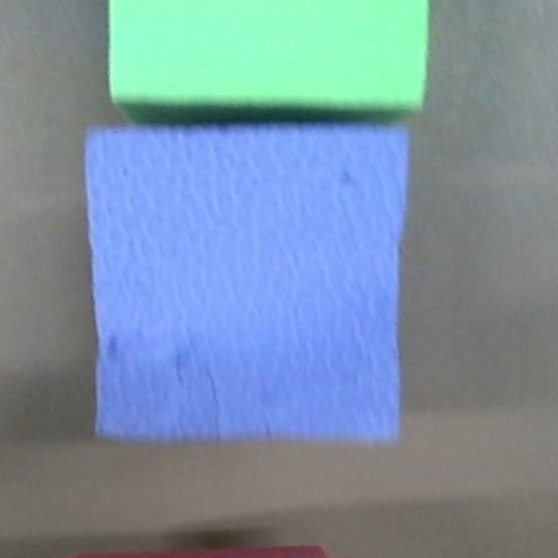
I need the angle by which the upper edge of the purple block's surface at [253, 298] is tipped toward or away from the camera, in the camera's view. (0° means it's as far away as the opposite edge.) 4 degrees toward the camera.
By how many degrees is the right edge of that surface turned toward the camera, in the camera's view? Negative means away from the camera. 3
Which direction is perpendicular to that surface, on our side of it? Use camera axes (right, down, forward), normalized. (-0.02, 0.05, -1.00)
